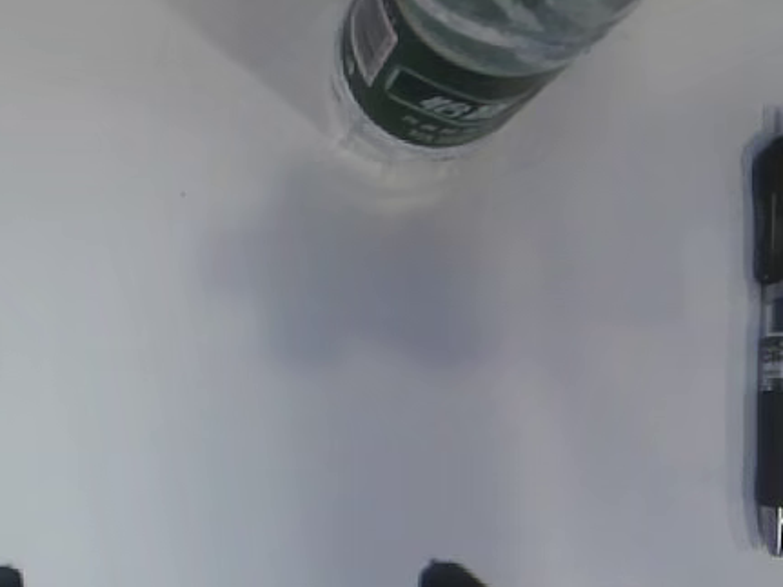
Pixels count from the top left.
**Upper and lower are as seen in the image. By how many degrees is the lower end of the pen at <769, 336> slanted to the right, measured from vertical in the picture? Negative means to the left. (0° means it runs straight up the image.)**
0

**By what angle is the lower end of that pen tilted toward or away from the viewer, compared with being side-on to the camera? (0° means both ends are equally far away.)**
6° toward the viewer

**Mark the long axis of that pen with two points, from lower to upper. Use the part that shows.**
<770, 555> and <767, 113>

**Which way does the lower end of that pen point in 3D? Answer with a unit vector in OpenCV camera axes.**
[0.00, 0.99, -0.15]

